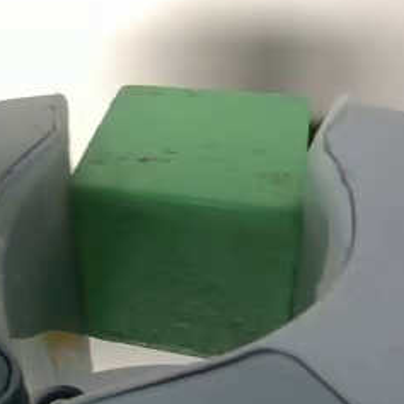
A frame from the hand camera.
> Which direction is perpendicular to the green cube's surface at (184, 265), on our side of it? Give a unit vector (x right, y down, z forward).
[-0.13, 0.50, -0.85]
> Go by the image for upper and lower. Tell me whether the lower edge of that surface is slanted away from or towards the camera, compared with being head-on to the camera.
away
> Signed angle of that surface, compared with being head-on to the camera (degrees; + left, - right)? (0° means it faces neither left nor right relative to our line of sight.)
11
